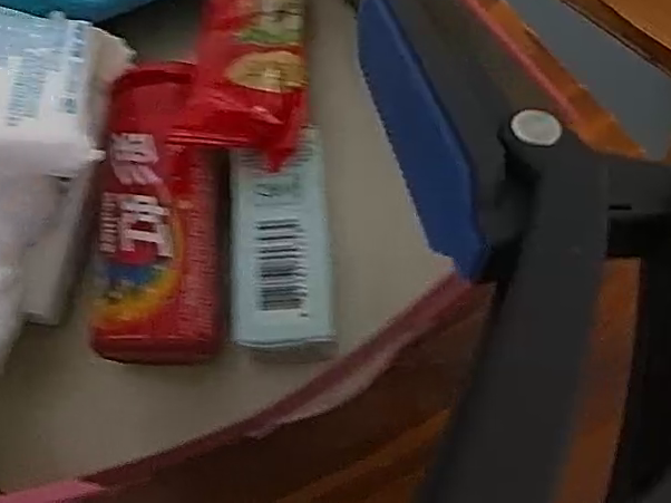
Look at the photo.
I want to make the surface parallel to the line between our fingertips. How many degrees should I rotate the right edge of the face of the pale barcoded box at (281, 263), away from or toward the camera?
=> turn it away from the camera by 11°
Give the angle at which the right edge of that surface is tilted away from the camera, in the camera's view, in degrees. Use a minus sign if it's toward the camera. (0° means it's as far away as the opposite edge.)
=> -4
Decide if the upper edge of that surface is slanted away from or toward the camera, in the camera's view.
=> away from the camera
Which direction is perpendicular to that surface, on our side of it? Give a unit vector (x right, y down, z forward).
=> x=0.00, y=-0.29, z=-0.96
